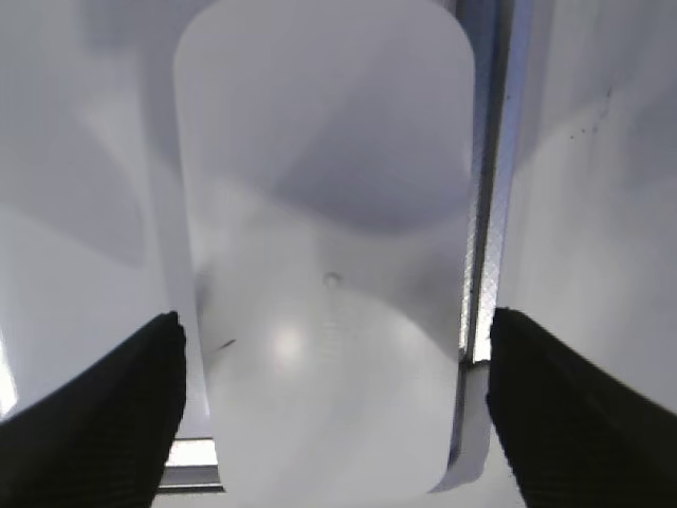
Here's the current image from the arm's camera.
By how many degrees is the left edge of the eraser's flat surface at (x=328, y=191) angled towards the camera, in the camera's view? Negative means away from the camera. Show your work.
Normal (right, down, forward): [0.05, 0.29, -0.96]
Result: 2
